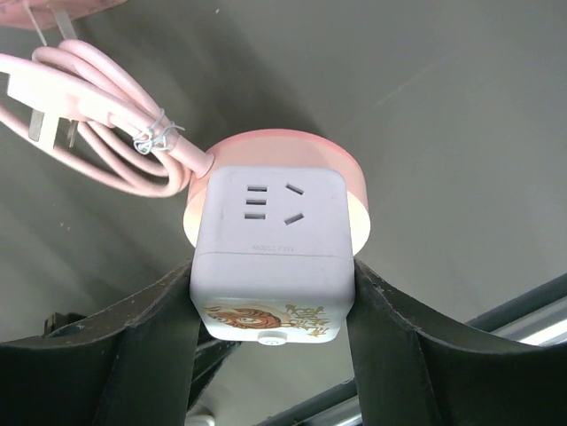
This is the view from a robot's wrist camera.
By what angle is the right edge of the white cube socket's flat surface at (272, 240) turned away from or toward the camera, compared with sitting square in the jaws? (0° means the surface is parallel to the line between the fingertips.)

1 degree away from the camera.

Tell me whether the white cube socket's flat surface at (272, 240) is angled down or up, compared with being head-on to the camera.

Up.

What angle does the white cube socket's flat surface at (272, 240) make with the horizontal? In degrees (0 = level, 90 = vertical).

57 degrees.

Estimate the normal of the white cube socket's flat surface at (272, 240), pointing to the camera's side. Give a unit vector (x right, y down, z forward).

x=0.02, y=-0.57, z=-0.82

